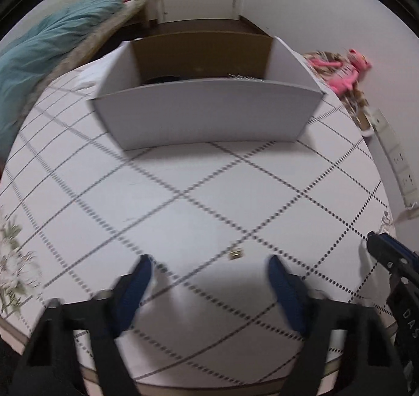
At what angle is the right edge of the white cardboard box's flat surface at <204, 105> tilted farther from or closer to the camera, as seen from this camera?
6 deg farther

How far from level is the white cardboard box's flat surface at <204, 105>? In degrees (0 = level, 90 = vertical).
88 deg

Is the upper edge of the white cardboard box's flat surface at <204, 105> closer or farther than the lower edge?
closer

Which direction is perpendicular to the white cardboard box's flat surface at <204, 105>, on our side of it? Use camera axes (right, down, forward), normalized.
x=0.09, y=0.94, z=-0.33

